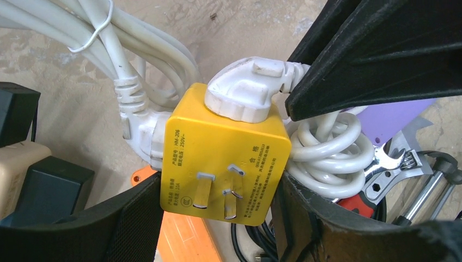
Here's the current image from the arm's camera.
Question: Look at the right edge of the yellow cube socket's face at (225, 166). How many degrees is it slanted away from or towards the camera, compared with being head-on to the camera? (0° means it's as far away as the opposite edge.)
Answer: 2 deg towards.

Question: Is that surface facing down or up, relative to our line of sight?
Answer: Down.

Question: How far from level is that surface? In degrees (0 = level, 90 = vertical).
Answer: 34 deg.

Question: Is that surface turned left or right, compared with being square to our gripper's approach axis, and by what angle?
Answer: 1 deg left.

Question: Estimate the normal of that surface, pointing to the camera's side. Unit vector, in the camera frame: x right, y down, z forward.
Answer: x=-0.02, y=0.43, z=-0.90

